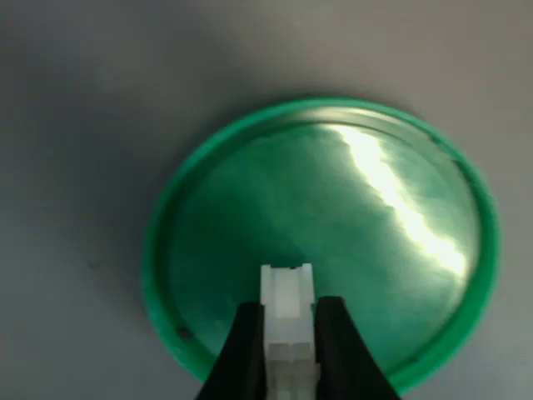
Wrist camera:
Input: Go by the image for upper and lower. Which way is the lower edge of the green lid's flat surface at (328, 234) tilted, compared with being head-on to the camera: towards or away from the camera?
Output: away from the camera
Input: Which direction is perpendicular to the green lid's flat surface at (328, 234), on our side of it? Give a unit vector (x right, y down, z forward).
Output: [0.02, 0.35, -0.94]
